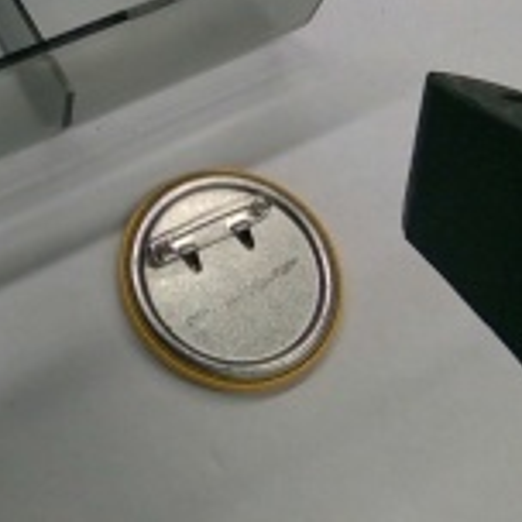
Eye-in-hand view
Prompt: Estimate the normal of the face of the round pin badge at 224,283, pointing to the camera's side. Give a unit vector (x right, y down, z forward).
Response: x=0.30, y=-0.34, z=-0.89

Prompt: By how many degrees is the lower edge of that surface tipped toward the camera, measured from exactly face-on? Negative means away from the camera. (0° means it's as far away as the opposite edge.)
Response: 19

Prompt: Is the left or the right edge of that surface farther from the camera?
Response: the right edge

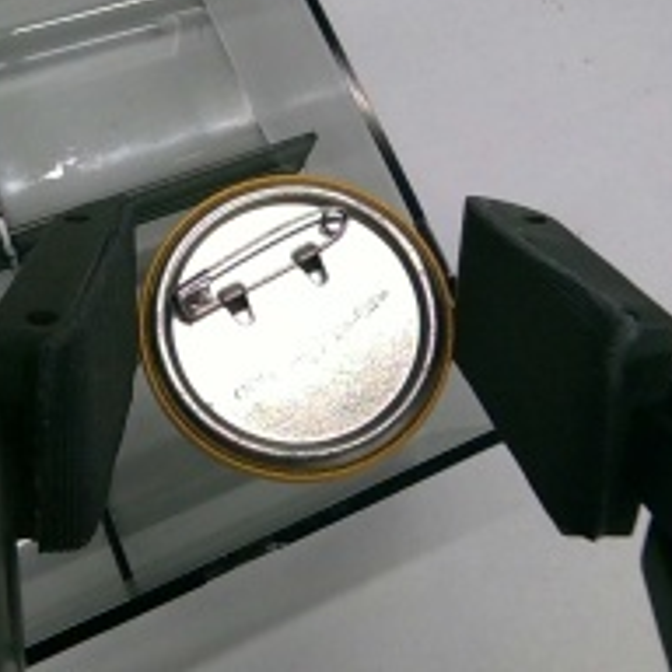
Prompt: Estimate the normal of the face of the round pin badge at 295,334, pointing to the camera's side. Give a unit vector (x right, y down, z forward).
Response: x=0.17, y=-0.13, z=-0.98

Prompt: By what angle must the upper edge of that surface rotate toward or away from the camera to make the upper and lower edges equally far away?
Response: turn it 7 degrees toward the camera

